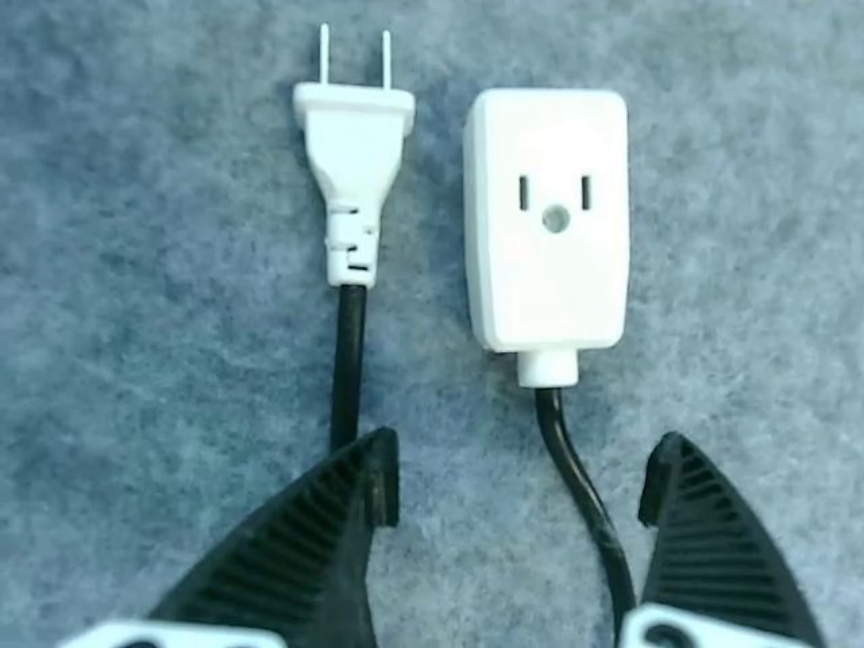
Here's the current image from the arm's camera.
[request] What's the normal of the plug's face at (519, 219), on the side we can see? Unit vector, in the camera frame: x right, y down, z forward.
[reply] x=0.07, y=0.04, z=-1.00
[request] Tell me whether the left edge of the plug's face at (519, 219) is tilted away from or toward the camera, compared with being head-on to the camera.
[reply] Toward
